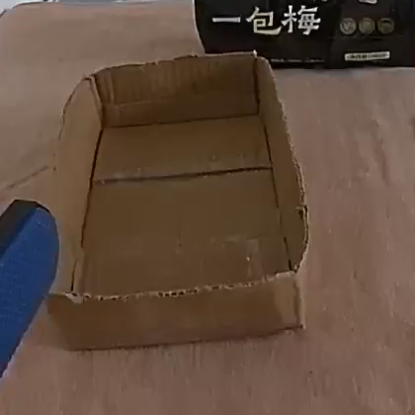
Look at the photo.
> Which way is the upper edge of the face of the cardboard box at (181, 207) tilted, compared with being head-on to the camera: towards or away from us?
away from us
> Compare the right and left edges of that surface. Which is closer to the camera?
the right edge
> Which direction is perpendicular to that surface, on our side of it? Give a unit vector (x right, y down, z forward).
[-0.12, -0.72, -0.68]
